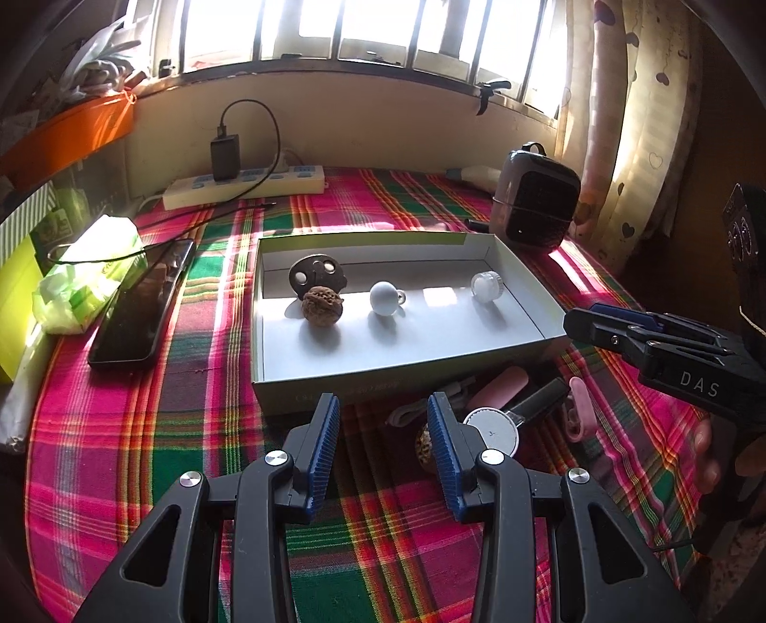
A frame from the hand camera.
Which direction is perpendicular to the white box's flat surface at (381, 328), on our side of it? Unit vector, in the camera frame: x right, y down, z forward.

(0.15, -0.71, -0.69)

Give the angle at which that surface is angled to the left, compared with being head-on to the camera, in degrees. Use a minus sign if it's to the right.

-11

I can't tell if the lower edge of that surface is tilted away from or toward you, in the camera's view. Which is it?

toward

